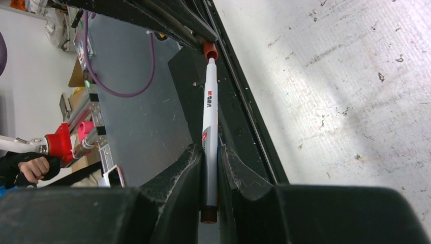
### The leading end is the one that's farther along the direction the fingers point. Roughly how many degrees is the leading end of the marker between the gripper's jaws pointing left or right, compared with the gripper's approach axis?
0°

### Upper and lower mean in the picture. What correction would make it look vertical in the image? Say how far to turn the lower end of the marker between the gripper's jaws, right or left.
0°

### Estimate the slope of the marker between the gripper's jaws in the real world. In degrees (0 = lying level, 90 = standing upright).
30°

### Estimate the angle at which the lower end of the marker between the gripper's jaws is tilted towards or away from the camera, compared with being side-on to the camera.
39° towards

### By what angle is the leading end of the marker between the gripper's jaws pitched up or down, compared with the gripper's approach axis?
2° up

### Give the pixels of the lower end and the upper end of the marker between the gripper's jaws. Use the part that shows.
(210, 223) and (211, 57)

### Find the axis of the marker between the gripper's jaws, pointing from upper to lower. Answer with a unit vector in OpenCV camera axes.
[0.01, 0.79, -0.62]

